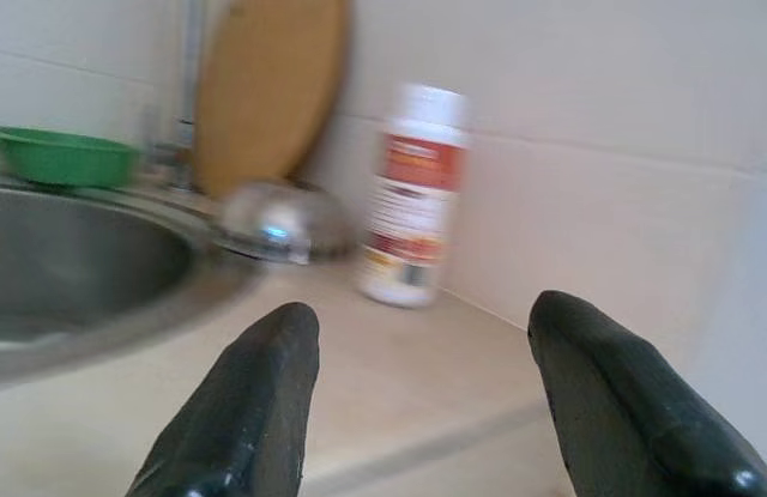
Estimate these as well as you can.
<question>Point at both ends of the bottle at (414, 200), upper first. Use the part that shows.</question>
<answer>(439, 88) and (391, 304)</answer>
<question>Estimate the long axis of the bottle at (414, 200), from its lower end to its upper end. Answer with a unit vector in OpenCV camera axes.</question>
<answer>(0.21, -0.96, -0.17)</answer>
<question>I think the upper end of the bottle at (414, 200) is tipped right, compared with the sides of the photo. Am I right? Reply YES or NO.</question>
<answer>YES</answer>
